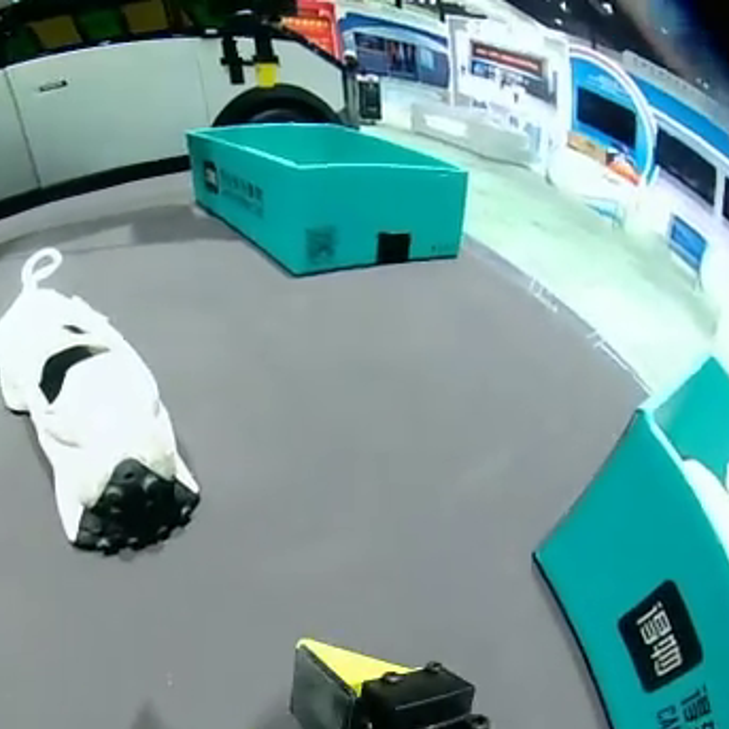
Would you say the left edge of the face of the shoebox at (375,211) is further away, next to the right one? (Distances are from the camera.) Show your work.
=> Normal (right, down, forward): x=0.55, y=0.57, z=-0.61
Result: no
